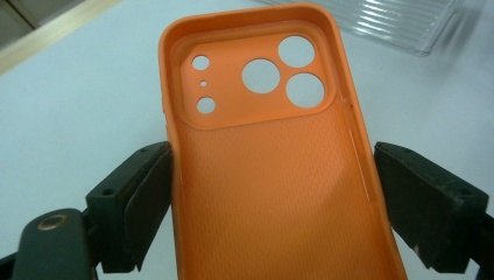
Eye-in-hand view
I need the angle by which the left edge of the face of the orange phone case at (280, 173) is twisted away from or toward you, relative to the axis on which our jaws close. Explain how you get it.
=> Normal (right, down, forward): (-0.03, -0.23, -0.97)
Line between the fingertips: (1.00, 0.00, 0.00)
Result: Away by 2°
